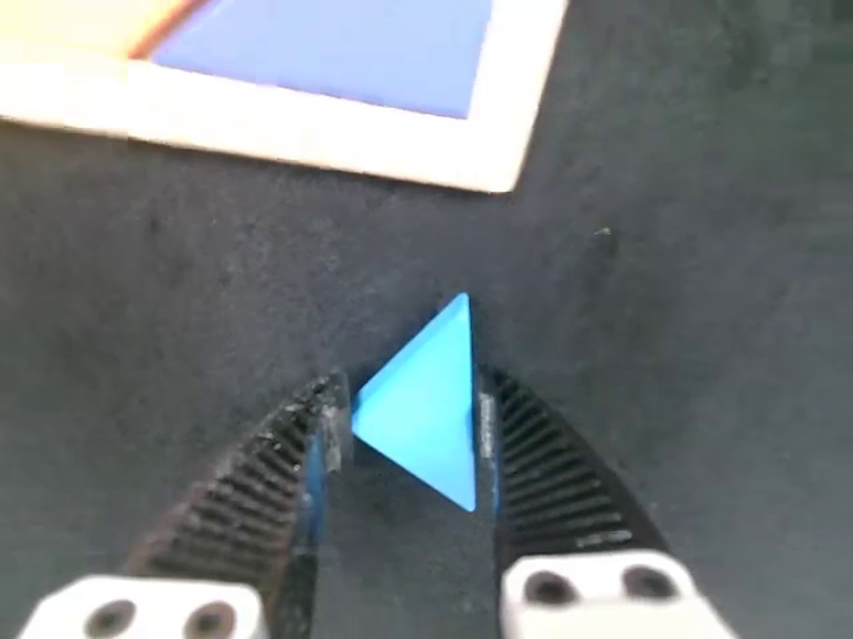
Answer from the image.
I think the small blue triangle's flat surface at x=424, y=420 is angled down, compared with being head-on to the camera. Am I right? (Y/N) Y
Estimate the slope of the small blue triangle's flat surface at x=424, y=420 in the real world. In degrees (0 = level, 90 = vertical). 21 deg
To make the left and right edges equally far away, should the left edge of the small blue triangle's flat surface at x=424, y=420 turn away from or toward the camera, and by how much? 0 deg
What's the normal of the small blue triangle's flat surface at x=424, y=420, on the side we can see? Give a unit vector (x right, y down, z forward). x=0.01, y=0.15, z=-0.99
